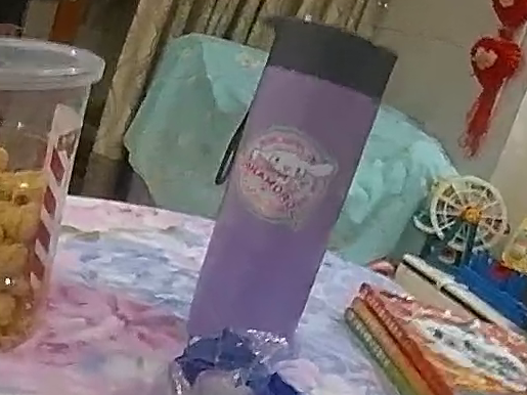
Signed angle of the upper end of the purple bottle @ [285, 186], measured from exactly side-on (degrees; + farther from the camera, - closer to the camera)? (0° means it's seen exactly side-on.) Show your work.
Ends: upper [337, 28]; lower [233, 350]
Axis, lower to upper (right, down, forward): x=0.28, y=-0.95, z=-0.15
Result: -8
